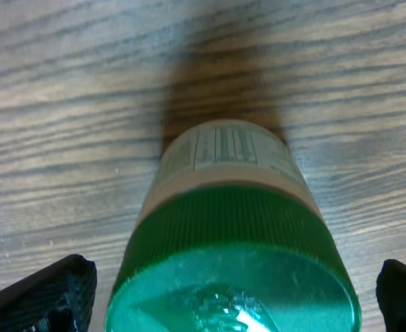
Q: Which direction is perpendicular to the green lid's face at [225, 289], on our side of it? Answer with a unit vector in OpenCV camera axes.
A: x=-0.06, y=0.36, z=-0.93
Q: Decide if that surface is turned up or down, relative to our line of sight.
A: Down
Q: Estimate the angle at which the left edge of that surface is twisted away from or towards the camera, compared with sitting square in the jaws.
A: 2 degrees towards
